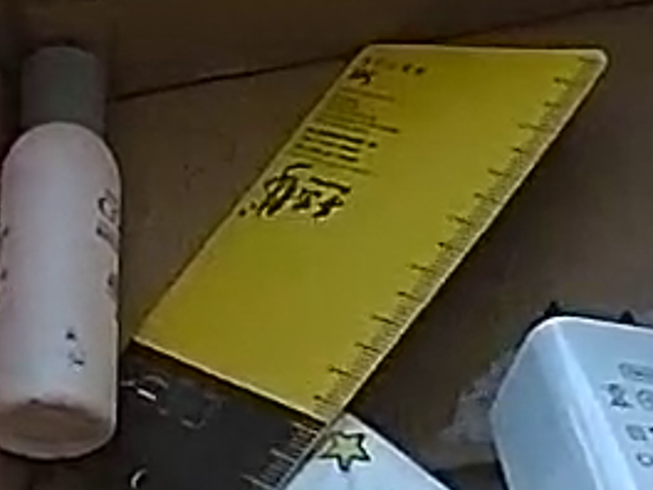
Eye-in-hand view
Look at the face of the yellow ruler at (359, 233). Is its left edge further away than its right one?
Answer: Yes
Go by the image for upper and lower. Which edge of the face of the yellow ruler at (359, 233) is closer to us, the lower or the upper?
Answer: The lower edge
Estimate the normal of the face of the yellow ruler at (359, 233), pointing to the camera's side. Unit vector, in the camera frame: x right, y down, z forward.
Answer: (-0.44, -0.65, -0.61)
